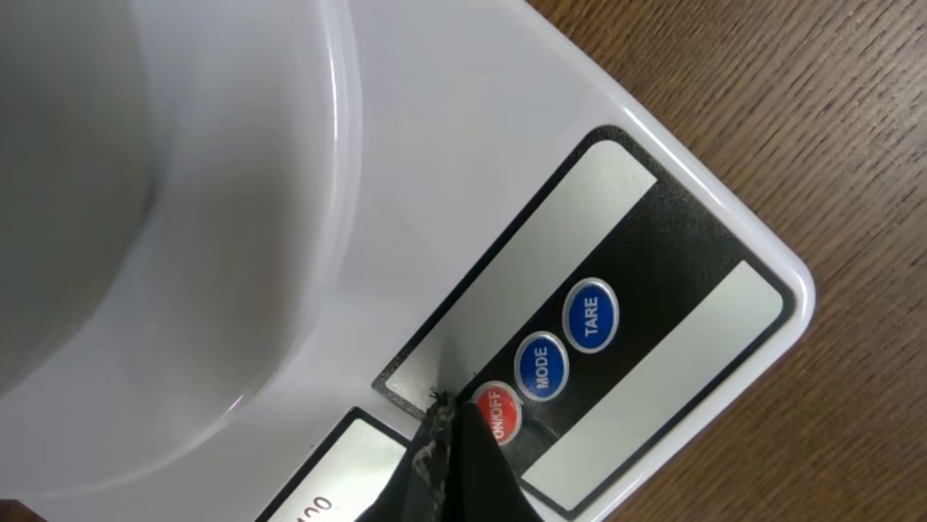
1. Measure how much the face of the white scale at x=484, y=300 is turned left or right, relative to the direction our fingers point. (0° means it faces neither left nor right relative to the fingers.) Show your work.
Normal (right, down, forward): (0.00, 0.25, -0.97)
Fingers: (0.00, -0.44, 0.90)
Result: 0°.
